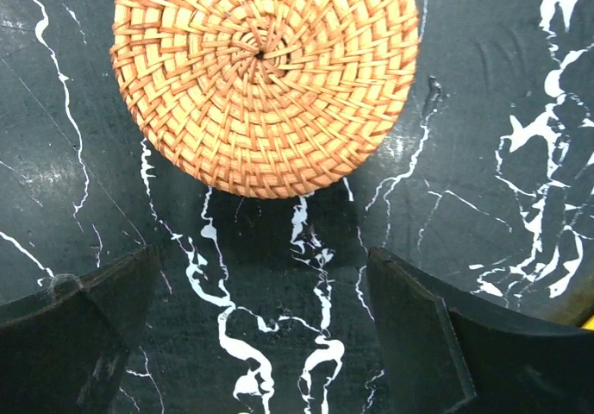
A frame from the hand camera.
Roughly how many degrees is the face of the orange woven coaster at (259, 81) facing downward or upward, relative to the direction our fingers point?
upward by 26°

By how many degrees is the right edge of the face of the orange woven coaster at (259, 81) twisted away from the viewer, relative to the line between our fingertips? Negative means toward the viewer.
-3

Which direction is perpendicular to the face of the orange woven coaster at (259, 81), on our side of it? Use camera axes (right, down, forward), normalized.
x=0.01, y=0.39, z=-0.92

